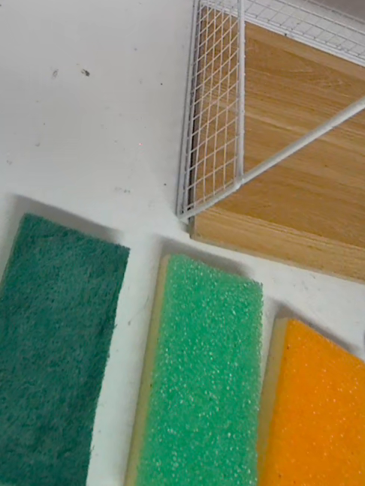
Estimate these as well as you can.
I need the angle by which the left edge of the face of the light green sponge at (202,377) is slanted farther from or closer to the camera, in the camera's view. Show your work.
Normal (right, down, forward): [0.45, -0.19, -0.87]
Result: 29° closer to the camera
